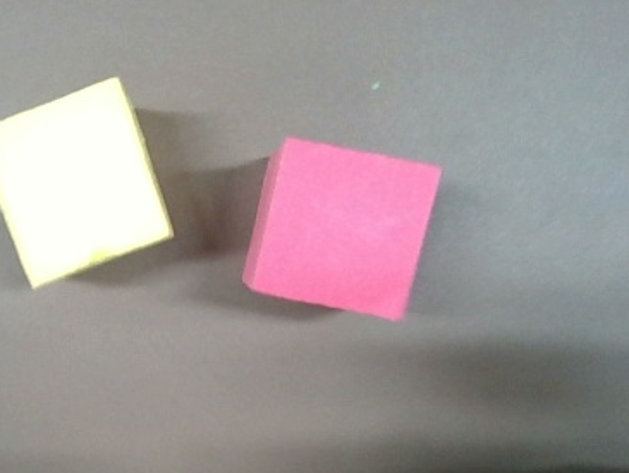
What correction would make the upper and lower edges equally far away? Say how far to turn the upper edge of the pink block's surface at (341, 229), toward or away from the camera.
Turn it 1° toward the camera.
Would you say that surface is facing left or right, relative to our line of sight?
Right.
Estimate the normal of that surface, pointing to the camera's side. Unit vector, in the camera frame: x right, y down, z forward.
[0.18, 0.00, -0.98]
